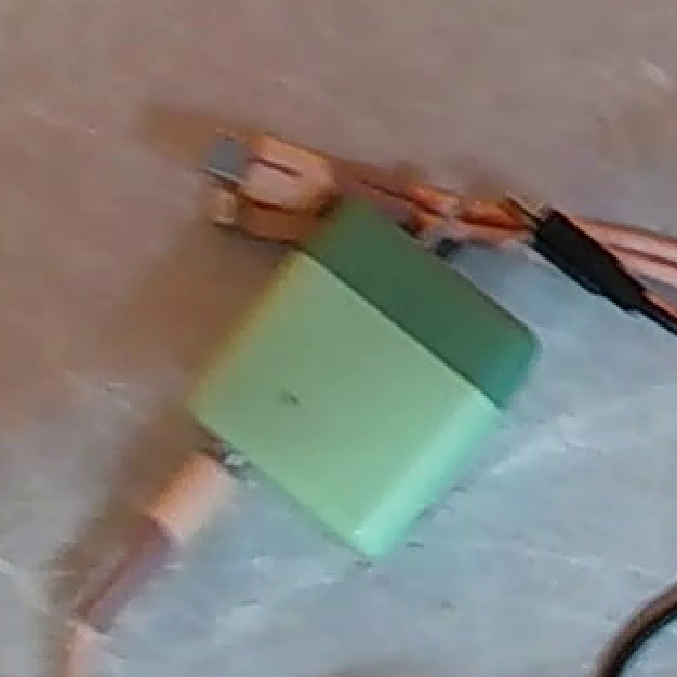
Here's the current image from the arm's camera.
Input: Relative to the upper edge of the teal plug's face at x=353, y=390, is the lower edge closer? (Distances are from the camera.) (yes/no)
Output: yes
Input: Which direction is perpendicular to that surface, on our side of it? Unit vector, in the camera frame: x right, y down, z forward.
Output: [-0.02, -0.21, -0.98]
